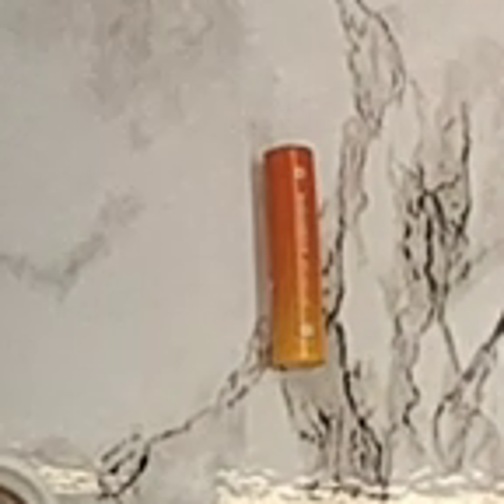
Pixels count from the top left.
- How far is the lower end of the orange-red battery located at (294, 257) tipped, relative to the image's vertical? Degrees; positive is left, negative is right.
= -4
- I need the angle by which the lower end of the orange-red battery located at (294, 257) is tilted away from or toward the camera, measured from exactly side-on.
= 12 degrees toward the camera.
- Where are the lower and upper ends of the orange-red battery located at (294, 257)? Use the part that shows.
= (299, 368) and (286, 147)
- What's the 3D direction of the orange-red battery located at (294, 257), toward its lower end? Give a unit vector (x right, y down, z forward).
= x=0.06, y=0.97, z=-0.22
